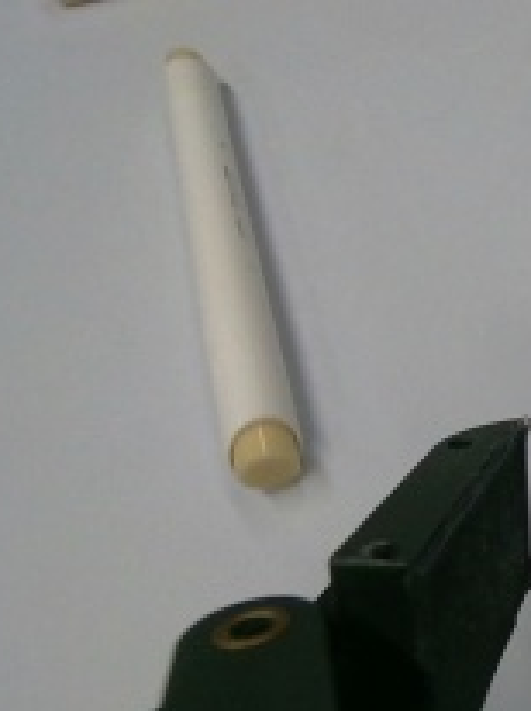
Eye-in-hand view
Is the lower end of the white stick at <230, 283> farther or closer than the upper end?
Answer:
closer
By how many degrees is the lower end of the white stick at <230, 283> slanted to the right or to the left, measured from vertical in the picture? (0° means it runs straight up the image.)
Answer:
12 degrees right
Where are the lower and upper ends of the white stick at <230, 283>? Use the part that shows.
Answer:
<273, 489> and <182, 49>
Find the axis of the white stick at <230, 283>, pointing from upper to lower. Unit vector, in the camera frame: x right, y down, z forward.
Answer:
[0.13, 0.69, -0.72]
